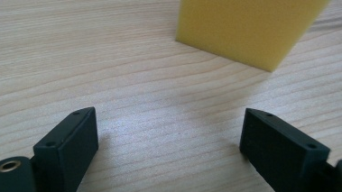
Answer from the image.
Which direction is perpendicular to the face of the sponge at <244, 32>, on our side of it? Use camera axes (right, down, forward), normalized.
(-0.37, 0.76, -0.53)
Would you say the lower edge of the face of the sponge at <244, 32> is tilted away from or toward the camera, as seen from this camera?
Away from the camera
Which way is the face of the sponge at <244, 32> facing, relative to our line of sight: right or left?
Left
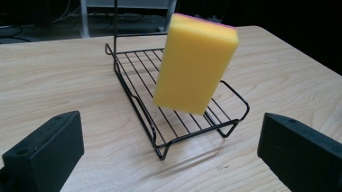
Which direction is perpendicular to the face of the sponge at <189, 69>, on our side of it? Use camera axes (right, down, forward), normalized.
(-0.09, 0.63, -0.77)
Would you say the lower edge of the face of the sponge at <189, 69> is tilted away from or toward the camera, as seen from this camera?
Away from the camera
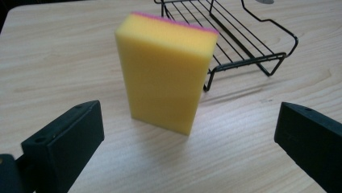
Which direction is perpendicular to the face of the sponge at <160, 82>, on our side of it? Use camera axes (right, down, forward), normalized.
(-0.29, 0.72, -0.63)
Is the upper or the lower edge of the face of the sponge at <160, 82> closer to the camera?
The upper edge
